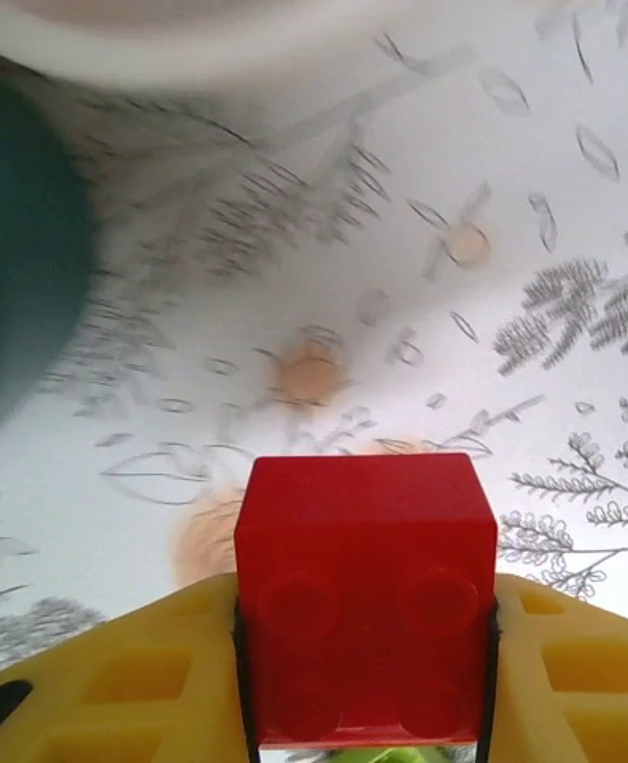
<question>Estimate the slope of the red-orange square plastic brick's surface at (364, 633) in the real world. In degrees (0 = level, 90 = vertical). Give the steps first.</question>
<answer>Normal (right, down, forward): [-0.05, 0.21, -0.98]
Up: [-0.10, 0.22, -0.97]
Result: 3 deg</answer>
